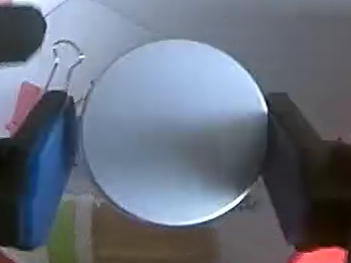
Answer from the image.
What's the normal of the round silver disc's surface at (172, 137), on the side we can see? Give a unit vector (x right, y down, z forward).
[-0.15, -0.10, -0.98]
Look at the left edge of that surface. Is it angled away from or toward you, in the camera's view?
away from me
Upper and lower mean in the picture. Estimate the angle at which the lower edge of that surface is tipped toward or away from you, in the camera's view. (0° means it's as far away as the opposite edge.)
5° toward me
